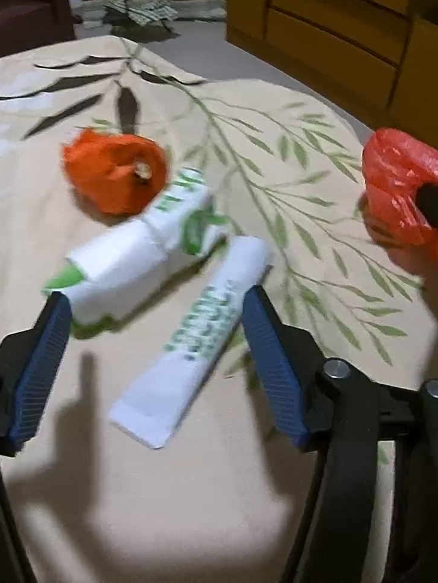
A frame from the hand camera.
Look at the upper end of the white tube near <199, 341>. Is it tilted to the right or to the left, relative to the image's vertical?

To the right.

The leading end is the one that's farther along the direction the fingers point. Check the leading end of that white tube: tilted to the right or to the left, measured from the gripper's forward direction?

To the right.

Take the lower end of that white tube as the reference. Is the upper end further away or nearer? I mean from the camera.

Further away.

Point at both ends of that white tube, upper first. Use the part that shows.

<257, 238> and <135, 439>

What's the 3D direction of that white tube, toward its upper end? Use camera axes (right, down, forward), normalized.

x=0.46, y=-0.81, z=0.36

